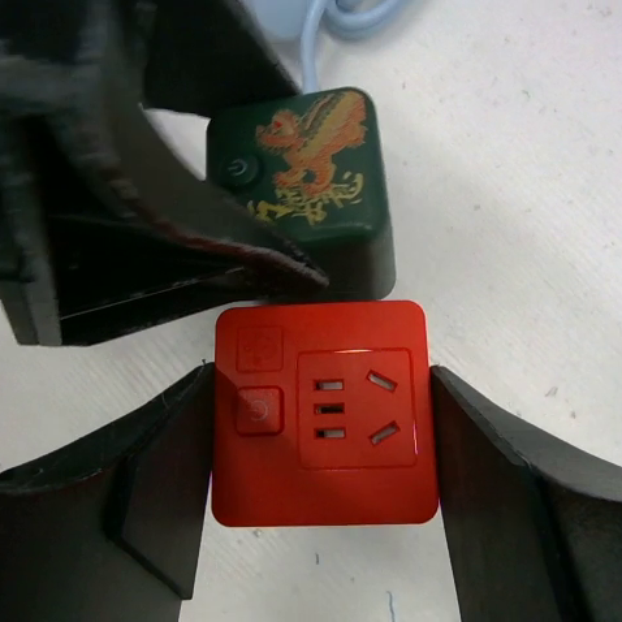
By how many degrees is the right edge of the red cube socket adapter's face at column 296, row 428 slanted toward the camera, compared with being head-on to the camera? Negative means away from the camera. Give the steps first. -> Normal (right, down, forward): (-0.08, -0.21, -0.97)
Result: 6
